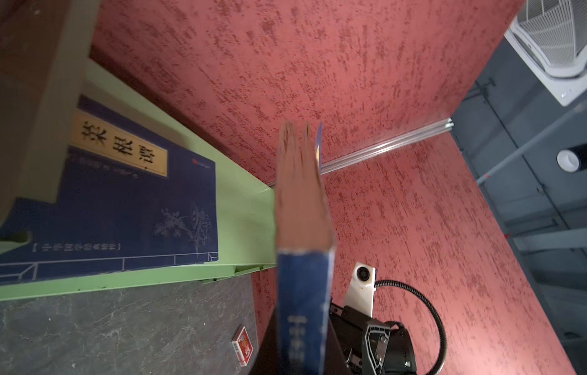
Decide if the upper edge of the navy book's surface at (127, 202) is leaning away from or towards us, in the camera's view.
away

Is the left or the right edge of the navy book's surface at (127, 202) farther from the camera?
right

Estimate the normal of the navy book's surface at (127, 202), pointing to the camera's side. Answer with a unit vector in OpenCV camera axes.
[0.93, -0.25, -0.28]

